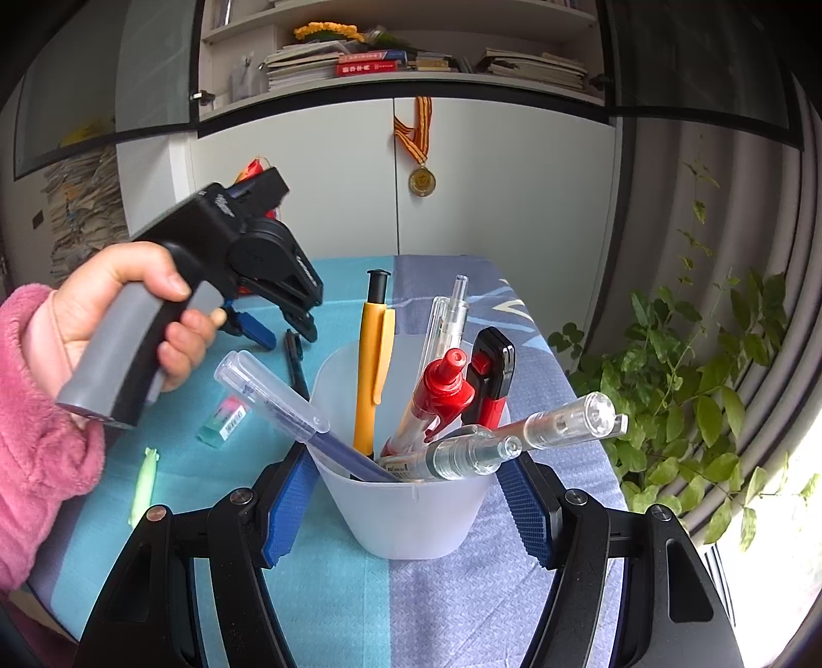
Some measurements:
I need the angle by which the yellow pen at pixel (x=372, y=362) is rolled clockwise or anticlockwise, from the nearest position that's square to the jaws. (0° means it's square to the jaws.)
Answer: clockwise by 8°
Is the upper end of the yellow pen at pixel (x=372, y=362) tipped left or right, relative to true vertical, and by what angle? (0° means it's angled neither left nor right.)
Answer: right by 13°
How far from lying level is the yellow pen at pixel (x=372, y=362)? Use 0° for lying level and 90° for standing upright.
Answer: 69°
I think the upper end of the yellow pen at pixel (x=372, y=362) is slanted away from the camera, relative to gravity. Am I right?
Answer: yes
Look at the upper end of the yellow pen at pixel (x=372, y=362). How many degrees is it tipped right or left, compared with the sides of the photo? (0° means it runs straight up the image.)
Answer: right by 7°
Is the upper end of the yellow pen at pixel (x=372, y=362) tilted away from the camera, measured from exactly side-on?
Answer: no
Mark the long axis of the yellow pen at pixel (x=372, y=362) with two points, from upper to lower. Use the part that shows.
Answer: (x=384, y=269) and (x=363, y=455)
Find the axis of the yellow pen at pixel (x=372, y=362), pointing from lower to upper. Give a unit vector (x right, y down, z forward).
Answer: [0.14, -0.96, -0.22]
